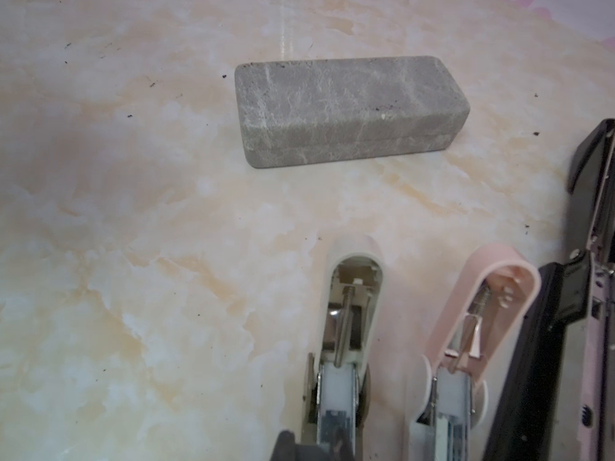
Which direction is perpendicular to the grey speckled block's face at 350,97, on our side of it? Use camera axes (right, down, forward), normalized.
(0.07, -0.58, -0.81)
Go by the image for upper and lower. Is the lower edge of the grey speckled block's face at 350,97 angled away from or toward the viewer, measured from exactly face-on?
toward the viewer
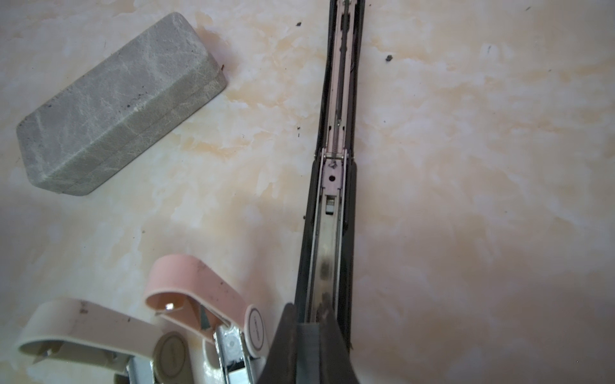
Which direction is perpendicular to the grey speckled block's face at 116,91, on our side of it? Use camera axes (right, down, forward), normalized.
(-0.13, -0.26, -0.96)
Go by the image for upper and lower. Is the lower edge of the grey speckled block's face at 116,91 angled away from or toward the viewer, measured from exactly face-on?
toward the viewer
